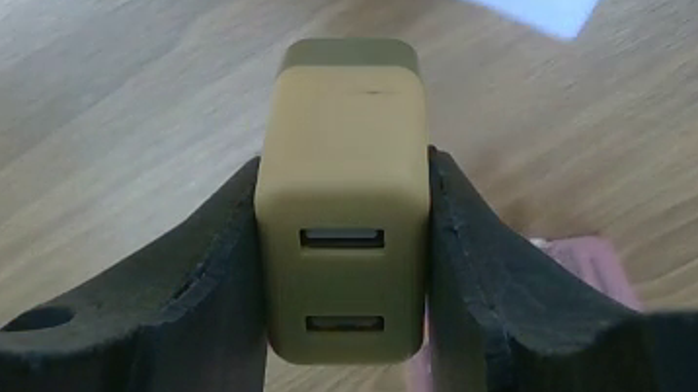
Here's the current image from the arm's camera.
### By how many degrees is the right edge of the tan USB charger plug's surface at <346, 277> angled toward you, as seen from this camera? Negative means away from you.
4

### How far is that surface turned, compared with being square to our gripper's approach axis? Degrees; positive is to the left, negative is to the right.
1

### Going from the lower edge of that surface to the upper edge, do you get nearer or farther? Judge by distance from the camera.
Nearer.

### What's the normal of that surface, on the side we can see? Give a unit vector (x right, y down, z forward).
x=-0.05, y=0.56, z=-0.83

